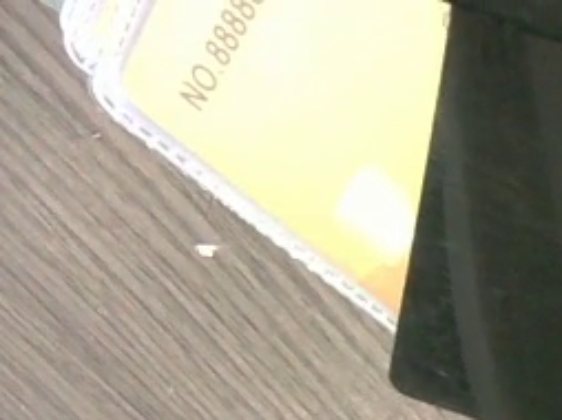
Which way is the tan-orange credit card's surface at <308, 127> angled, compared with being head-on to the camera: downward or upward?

downward

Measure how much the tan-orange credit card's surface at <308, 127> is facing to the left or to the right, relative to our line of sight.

38 deg to the left

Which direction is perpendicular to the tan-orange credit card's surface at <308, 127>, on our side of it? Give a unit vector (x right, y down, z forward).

[-0.60, 0.33, -0.73]

